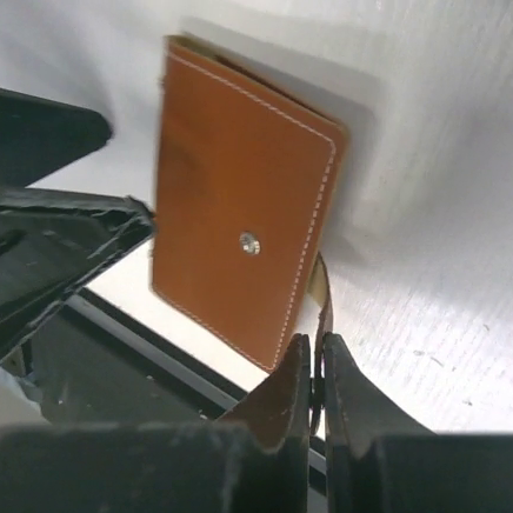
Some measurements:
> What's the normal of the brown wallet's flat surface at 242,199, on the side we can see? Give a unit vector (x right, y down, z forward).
(-0.58, 0.38, -0.72)
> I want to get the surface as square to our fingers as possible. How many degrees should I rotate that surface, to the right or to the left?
turn it 30 deg to the right
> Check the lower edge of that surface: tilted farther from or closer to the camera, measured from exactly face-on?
farther from the camera
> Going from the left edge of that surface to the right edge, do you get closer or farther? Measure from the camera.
closer
